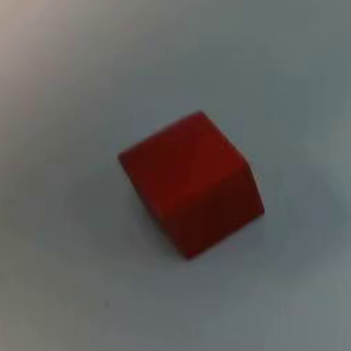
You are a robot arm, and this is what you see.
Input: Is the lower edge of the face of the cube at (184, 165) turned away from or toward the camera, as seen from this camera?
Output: toward
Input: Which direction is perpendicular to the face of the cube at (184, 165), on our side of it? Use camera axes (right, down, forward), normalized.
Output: (-0.27, -0.60, -0.75)
